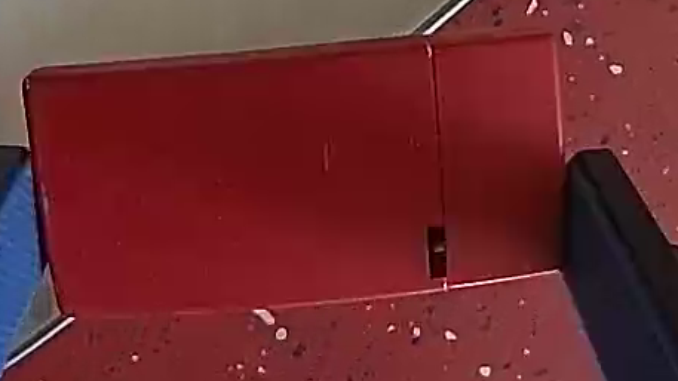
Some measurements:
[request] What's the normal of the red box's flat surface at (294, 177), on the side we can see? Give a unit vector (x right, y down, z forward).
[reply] (0.06, 0.24, -0.97)
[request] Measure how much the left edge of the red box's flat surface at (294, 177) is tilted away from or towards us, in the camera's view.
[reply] 1 deg towards
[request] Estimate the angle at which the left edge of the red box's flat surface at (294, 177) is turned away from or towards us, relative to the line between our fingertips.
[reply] 1 deg towards
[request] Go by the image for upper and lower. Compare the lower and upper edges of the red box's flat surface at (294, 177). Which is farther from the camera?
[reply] lower
